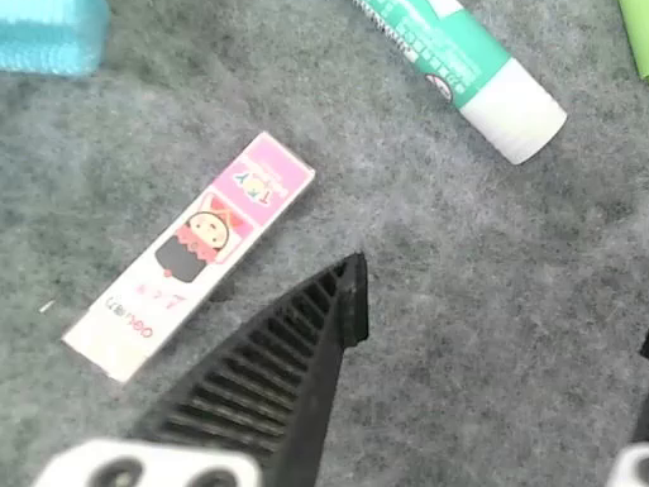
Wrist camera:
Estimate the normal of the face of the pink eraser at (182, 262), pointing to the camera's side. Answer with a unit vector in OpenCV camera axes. x=0.10, y=-0.04, z=-0.99
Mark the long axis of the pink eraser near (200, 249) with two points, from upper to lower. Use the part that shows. (290, 150) and (95, 365)
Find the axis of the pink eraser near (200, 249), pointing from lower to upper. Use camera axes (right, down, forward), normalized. x=0.63, y=-0.77, z=0.09
